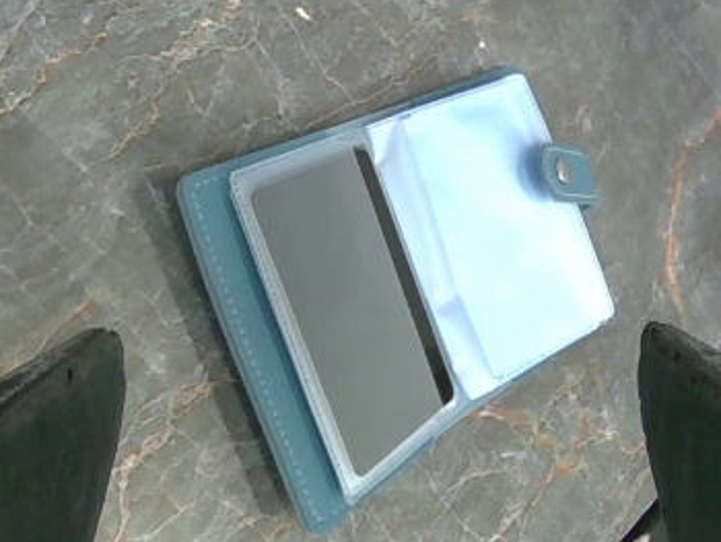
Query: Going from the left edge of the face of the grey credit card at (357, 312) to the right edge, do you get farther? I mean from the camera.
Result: yes
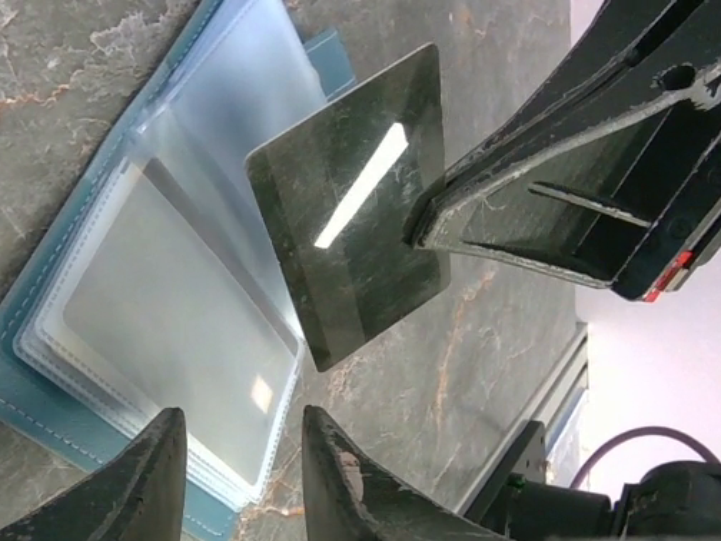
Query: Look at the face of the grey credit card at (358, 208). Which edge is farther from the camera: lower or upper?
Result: lower
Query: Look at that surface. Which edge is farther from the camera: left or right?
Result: right
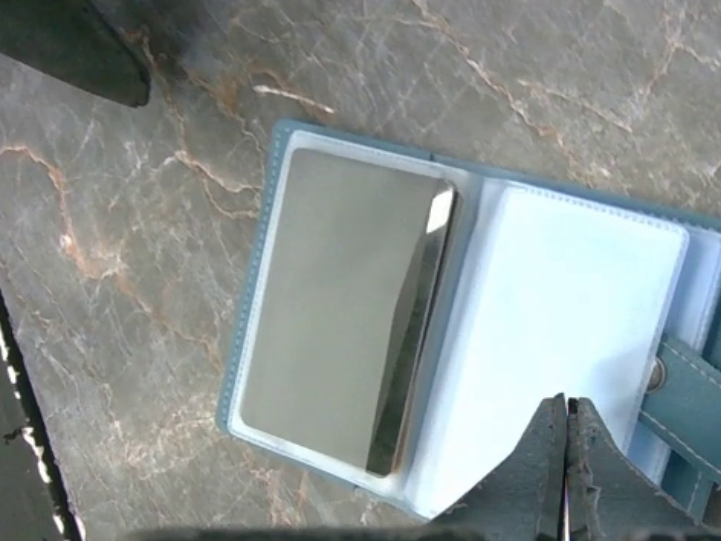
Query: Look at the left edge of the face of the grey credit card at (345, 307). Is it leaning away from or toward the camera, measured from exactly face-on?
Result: away
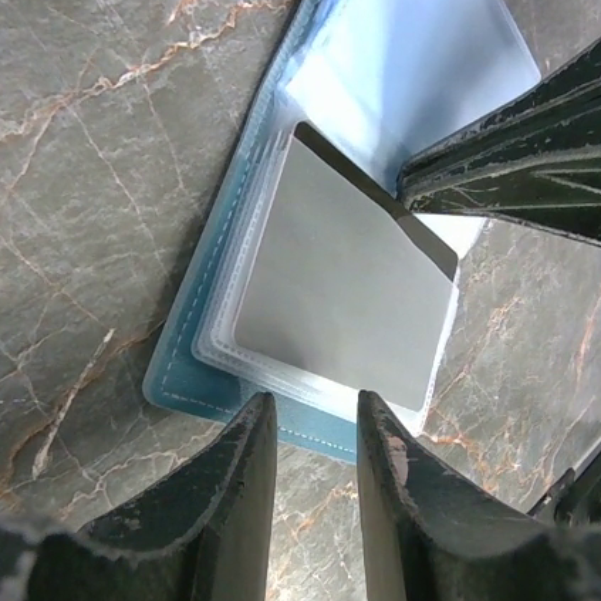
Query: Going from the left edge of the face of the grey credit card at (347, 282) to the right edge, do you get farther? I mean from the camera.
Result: yes
